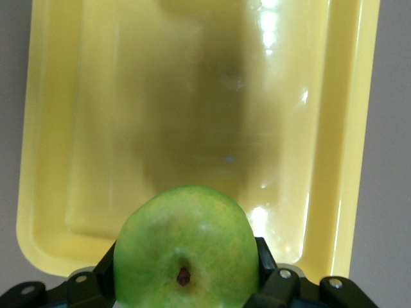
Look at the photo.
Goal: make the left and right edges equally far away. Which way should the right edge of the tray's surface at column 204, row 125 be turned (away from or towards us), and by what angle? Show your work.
Normal (right, down, forward): (-0.11, 0.01, -0.99)
Result: Turn it away from us by 7 degrees.
